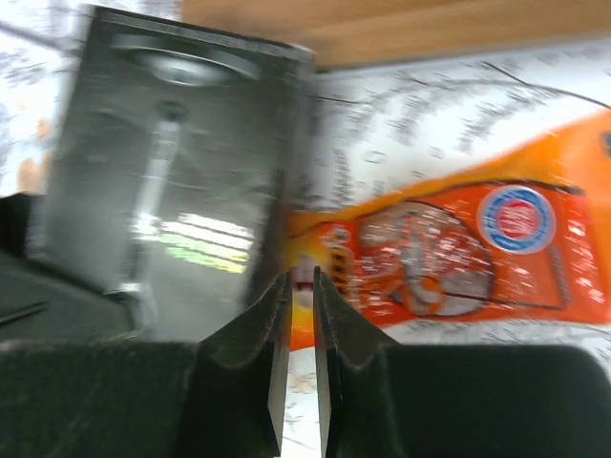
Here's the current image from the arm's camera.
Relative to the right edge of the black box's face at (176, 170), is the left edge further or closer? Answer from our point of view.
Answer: further
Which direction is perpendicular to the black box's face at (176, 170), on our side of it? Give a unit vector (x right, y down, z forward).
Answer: [-0.07, -0.02, -1.00]
